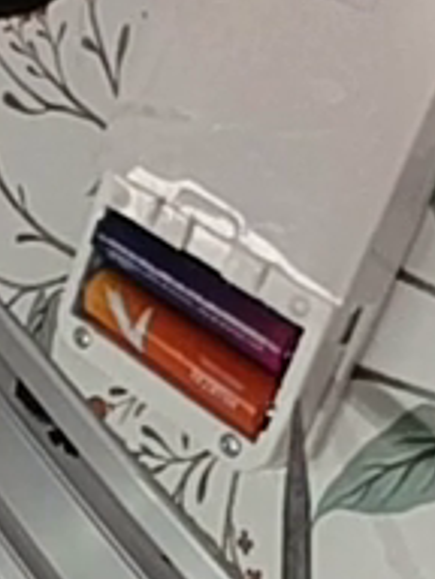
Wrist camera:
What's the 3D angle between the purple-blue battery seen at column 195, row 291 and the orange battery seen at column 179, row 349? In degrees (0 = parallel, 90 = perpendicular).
1°.
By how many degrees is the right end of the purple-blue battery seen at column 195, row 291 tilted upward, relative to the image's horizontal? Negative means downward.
-33
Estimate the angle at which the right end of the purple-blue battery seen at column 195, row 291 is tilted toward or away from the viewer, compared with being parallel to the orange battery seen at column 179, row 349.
1° toward.
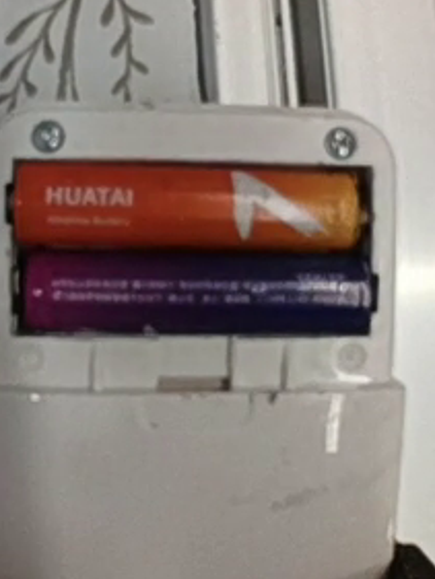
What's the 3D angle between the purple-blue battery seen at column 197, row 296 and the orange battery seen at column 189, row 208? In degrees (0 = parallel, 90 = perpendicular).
2°.
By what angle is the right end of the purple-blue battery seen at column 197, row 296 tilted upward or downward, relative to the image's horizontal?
1° down.
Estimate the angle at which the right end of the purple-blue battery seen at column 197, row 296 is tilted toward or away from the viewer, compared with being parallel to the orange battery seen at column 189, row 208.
2° toward.
